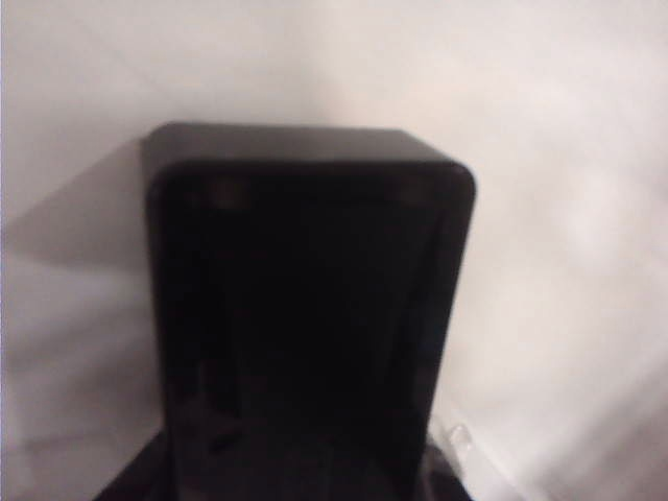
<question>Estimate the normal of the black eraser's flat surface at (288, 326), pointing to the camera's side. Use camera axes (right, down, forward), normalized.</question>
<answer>(0.25, 0.34, -0.90)</answer>
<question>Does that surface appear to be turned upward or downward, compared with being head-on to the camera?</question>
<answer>Down.</answer>
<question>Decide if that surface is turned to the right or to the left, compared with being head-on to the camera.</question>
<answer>Right.</answer>
